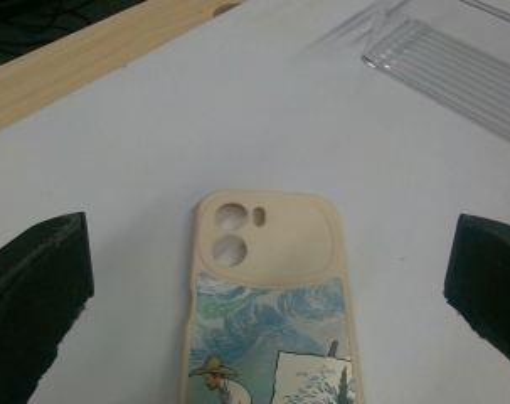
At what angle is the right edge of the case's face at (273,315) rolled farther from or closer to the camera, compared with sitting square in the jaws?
farther from the camera by 3°

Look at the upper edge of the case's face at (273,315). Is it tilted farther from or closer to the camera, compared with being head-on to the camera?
farther from the camera

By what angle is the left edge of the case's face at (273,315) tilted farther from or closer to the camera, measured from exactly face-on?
closer to the camera by 8°

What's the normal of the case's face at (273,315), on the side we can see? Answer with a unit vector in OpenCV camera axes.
[0.09, -0.54, -0.84]

